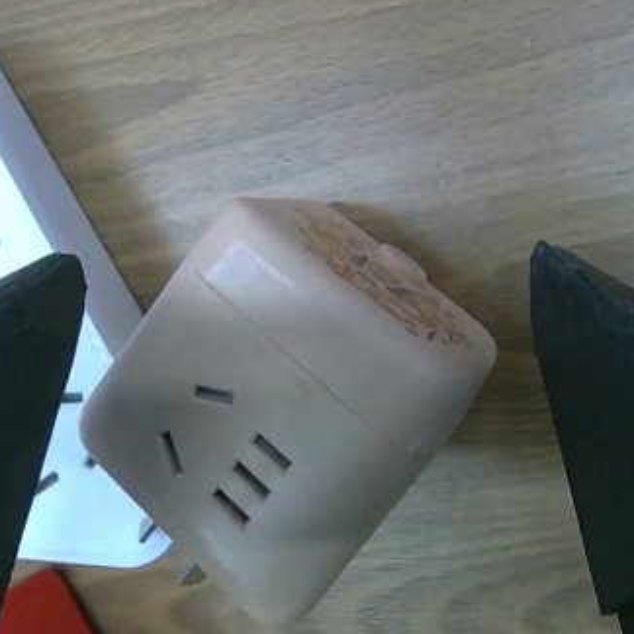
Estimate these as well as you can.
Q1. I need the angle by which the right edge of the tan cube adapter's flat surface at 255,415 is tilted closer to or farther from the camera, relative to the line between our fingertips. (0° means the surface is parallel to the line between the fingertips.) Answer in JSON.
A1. {"direction": "closer", "degrees": 15}

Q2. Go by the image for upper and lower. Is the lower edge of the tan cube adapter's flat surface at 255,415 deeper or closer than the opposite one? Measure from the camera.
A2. Deeper.

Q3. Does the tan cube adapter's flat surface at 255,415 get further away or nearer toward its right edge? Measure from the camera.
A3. Nearer.

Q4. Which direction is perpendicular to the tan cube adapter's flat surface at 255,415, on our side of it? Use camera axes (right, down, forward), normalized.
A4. (-0.29, 0.12, -0.95)

